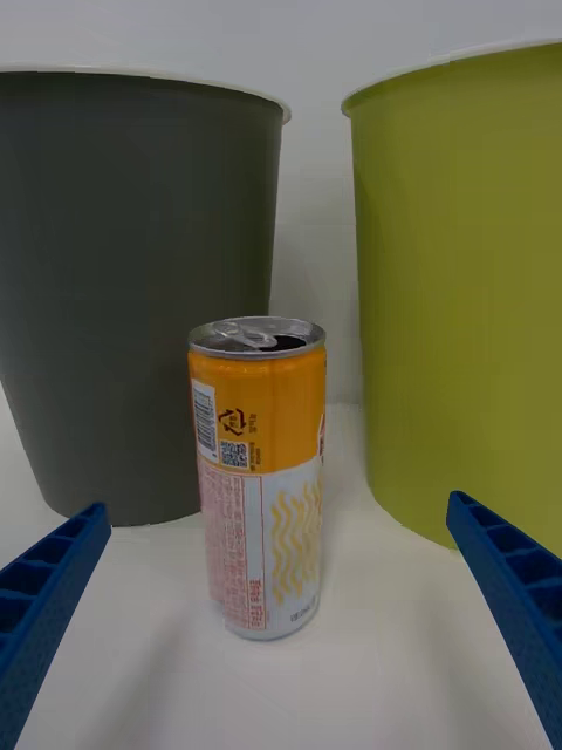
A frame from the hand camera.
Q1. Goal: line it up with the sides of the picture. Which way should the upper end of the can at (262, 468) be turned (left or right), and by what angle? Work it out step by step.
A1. Ends: upper (265, 316); lower (260, 639)
Result: Turn it left by 1 degree.

